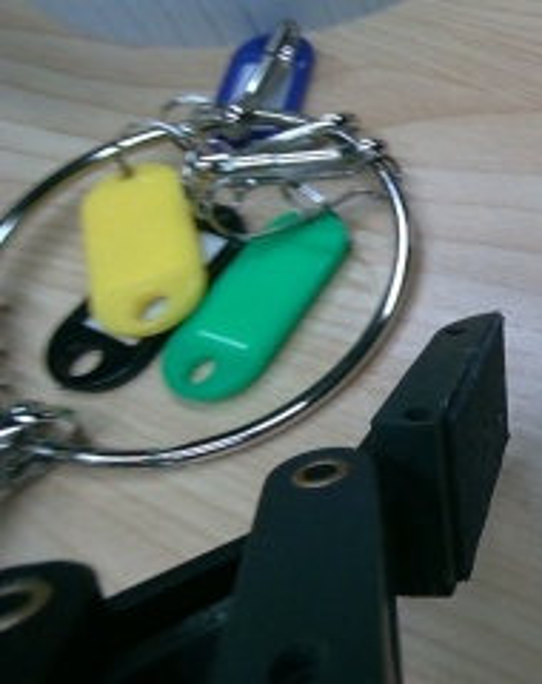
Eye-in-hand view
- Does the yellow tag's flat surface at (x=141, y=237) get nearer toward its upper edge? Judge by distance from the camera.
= no
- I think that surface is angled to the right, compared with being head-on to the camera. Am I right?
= no
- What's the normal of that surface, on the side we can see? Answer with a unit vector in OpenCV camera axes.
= [-0.45, -0.49, -0.75]
